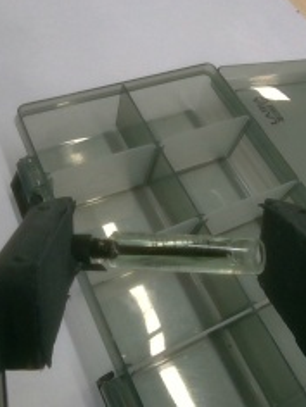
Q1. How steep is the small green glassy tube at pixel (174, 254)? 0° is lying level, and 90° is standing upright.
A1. 10°

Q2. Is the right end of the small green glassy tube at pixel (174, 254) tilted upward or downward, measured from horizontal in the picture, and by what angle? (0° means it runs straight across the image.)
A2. Down by 3°

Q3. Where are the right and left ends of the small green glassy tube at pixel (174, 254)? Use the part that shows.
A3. (263, 258) and (90, 249)

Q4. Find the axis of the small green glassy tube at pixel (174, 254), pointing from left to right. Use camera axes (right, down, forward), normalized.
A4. x=1.00, y=0.04, z=-0.02

